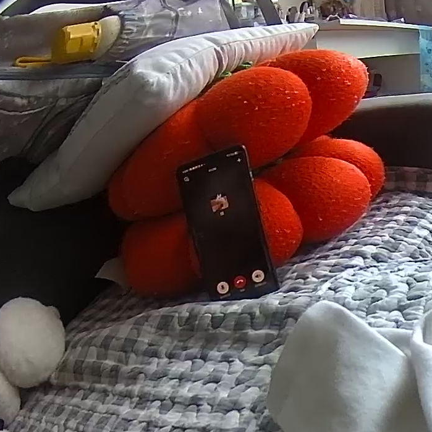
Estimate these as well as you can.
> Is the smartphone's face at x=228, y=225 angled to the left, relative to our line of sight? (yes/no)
Yes
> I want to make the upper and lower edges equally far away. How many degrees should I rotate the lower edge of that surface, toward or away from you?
Turn it toward me by 6°
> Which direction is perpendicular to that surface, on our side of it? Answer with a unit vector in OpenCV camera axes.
(-0.22, 0.07, -0.97)
